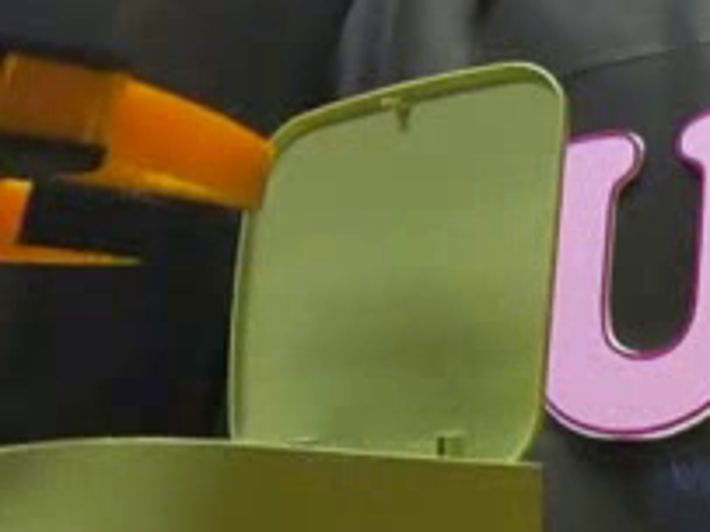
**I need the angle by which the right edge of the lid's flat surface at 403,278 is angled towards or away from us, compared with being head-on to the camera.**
Towards by 42°

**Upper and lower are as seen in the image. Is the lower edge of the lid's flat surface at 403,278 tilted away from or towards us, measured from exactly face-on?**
Towards

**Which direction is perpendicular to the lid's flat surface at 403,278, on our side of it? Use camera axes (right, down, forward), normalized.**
(-0.70, -0.16, -0.70)

